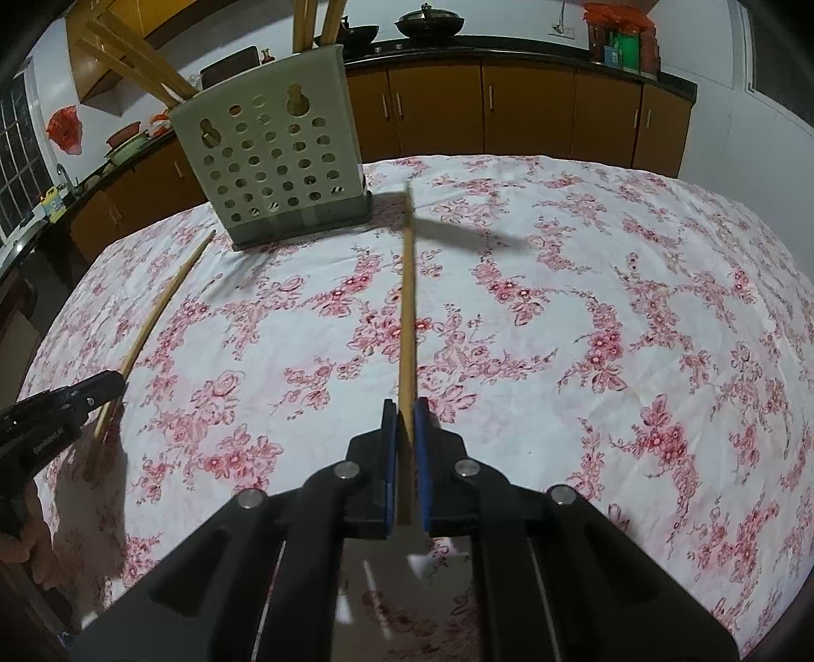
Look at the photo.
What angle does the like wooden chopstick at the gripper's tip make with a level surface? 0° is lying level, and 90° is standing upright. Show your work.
Ends: lower (406,524); upper (408,184)
Axis, upper to lower (right, down, forward): (-0.01, 0.76, -0.65)
Up: (-0.11, -0.63, -0.77)
Result: 2°
